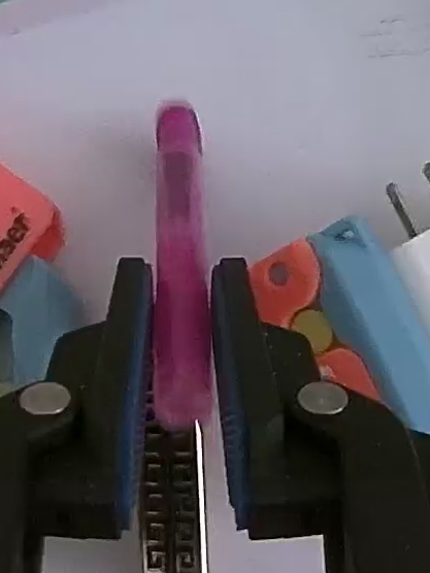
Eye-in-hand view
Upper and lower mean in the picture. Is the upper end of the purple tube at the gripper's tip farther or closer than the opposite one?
farther
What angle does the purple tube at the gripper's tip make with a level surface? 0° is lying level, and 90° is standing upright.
31°
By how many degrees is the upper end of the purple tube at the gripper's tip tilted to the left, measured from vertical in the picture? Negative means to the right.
1
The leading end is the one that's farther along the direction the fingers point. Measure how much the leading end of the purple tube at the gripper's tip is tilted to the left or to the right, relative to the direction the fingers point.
0°
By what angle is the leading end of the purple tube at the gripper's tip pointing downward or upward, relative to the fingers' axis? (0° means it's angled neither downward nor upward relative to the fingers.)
21° upward
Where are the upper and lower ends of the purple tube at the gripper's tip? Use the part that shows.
(x=178, y=102) and (x=183, y=430)
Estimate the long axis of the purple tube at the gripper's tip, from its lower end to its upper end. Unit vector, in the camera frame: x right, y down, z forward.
(-0.05, -0.78, 0.62)
